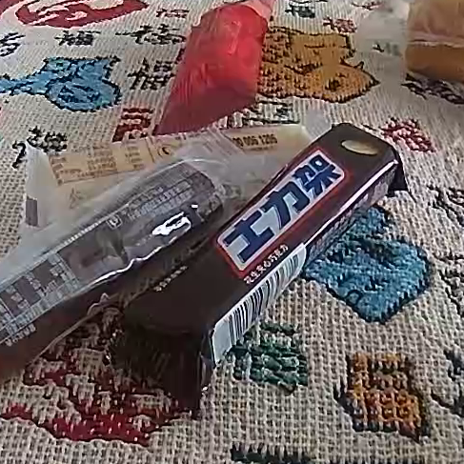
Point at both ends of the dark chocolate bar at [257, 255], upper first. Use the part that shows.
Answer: [379, 134] and [135, 379]
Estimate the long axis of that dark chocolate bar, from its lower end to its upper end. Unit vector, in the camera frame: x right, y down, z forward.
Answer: [0.62, -0.59, 0.52]
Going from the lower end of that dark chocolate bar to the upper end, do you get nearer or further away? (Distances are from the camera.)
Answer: Further away.
